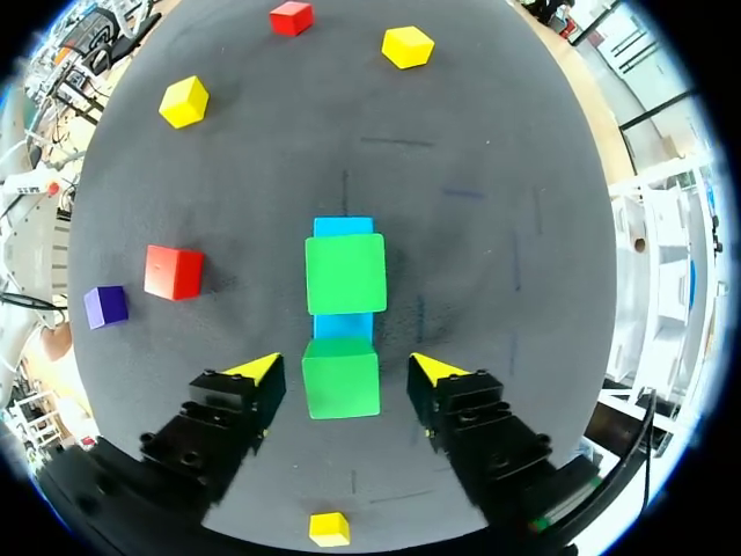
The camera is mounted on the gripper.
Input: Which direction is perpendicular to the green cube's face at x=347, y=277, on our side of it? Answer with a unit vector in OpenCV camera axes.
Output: x=0.13, y=0.03, z=-0.99
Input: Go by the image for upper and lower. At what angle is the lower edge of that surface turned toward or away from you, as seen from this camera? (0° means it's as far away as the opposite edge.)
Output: 2° away
